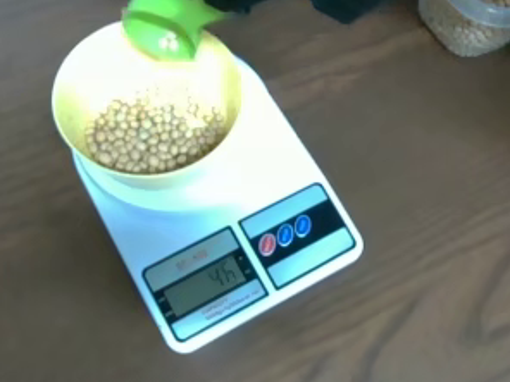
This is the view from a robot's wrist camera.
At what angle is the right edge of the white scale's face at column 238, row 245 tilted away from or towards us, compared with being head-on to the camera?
2 deg away
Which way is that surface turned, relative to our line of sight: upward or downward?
up
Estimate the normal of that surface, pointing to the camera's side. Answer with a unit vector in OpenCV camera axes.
[0.07, -0.38, -0.92]
